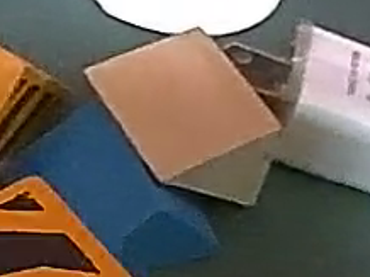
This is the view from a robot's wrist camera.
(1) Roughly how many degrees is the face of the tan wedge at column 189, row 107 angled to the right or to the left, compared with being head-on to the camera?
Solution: 11 degrees right
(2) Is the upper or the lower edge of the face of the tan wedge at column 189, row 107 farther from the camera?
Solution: upper
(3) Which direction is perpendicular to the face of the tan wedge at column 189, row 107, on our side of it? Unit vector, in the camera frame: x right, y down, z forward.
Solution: x=0.14, y=-0.59, z=-0.80
